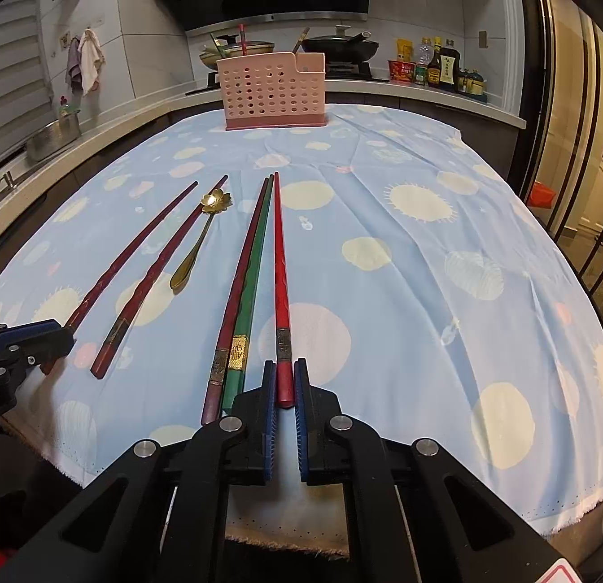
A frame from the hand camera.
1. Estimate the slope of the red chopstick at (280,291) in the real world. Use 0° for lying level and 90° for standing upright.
2°.
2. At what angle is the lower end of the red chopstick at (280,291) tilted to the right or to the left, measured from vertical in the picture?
To the right by 2°.
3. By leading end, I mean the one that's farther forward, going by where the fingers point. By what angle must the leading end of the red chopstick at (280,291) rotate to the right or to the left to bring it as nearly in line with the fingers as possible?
Turn it to the right by 3°.
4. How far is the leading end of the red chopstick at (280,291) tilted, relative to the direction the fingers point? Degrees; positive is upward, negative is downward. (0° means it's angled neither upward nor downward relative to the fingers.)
33
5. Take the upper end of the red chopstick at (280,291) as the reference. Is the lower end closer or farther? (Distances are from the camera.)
Closer.
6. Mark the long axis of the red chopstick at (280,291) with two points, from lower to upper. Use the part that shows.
(286,409) and (276,172)
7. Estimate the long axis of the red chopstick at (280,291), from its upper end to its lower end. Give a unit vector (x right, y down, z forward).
[0.08, 0.71, -0.70]
